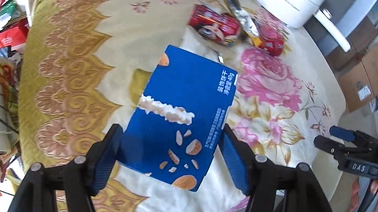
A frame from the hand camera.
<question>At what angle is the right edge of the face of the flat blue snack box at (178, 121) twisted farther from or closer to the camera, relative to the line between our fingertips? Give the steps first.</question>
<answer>Normal (right, down, forward): (0.11, -0.19, -0.98)
Line between the fingertips: (0.99, 0.00, 0.13)
Result: 1° closer</answer>
